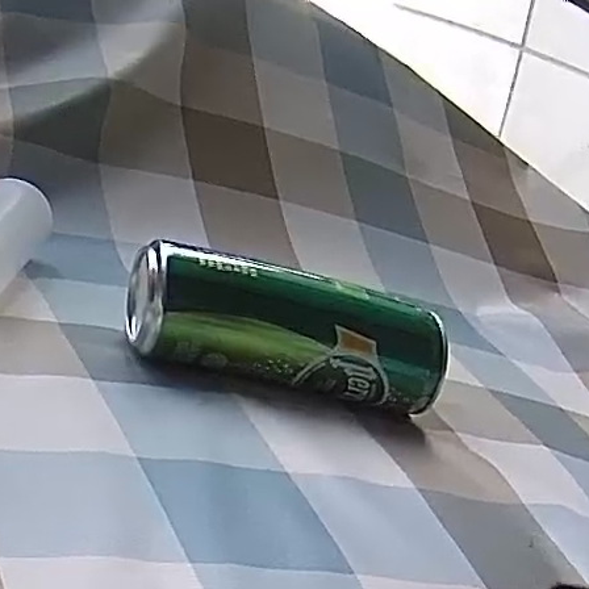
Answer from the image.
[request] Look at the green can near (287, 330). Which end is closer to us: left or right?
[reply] Left
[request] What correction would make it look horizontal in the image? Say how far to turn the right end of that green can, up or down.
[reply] Turn it 15 deg up
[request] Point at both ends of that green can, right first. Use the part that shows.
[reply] (446, 379) and (126, 291)
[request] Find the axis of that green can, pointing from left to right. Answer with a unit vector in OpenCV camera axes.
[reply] (0.92, 0.22, 0.33)
